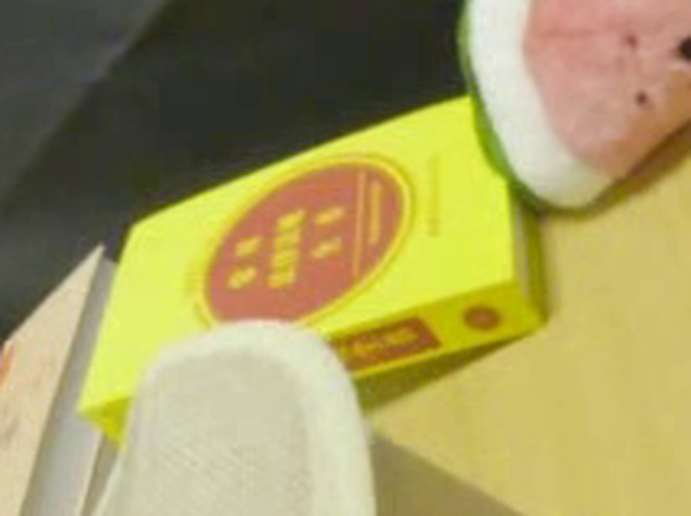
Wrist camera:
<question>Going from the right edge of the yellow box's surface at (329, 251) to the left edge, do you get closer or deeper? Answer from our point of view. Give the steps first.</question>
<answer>Normal (right, down, forward): x=-0.50, y=-0.62, z=-0.60
Result: Deeper</answer>
